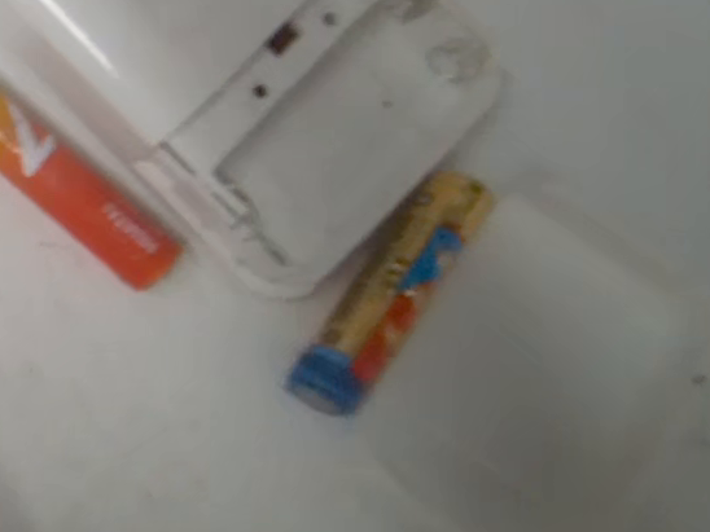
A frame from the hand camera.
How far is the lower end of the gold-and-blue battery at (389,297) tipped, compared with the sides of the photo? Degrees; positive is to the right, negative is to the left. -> -33
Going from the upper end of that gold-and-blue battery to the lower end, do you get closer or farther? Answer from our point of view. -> closer
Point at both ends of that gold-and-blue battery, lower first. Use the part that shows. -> (317,408) and (468,176)
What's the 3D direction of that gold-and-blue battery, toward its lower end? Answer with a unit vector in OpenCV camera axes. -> x=-0.45, y=0.80, z=-0.39
